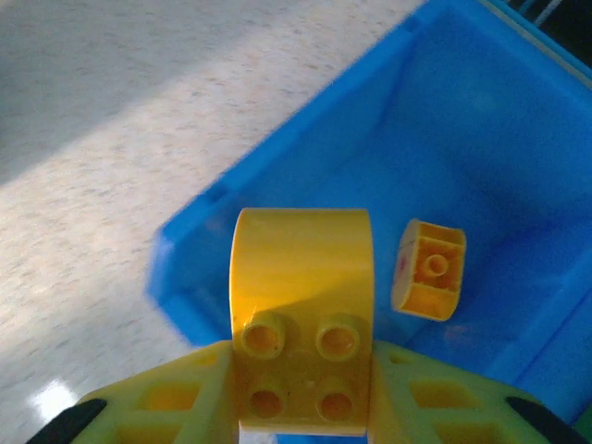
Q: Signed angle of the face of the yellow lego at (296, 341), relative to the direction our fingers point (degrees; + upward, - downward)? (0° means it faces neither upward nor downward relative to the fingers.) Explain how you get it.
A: Normal (right, down, forward): [-0.03, 0.11, -0.99]
Fingers: [0.01, -0.43, 0.90]
Result: 19
